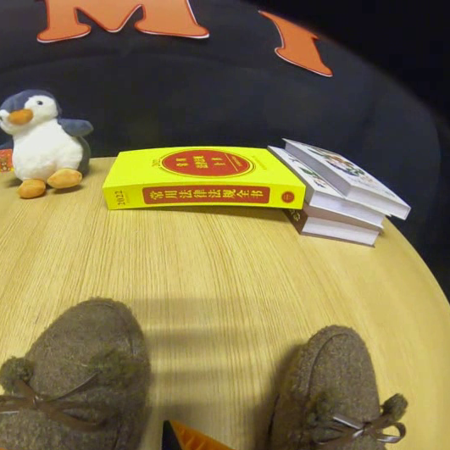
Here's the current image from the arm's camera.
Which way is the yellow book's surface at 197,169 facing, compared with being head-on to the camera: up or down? Up
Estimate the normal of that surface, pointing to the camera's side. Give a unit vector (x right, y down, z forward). x=0.07, y=-0.82, z=-0.57
